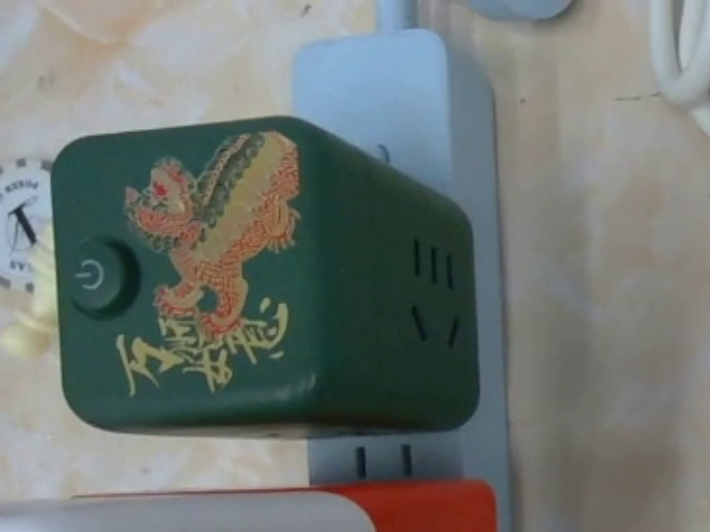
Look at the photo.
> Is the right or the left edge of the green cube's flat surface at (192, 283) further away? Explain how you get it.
Normal (right, down, forward): [-0.58, -0.19, -0.79]
Result: left
